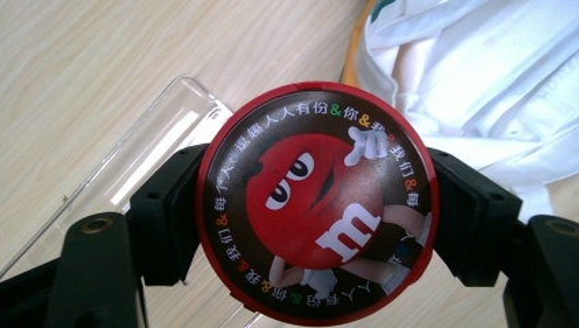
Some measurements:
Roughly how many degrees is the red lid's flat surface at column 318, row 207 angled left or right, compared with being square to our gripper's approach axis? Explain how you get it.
Normal (right, down, forward): [-0.05, 0.07, -1.00]
Fingers: [0.00, -0.30, 0.95]
Result: 3 degrees left
